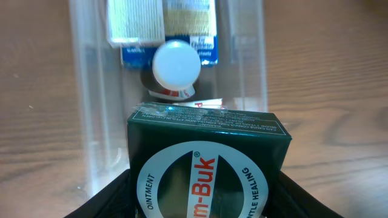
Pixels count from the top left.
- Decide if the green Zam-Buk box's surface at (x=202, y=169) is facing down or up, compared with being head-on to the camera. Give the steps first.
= Normal (right, down, forward): (-0.08, 0.35, -0.93)
Result: Down
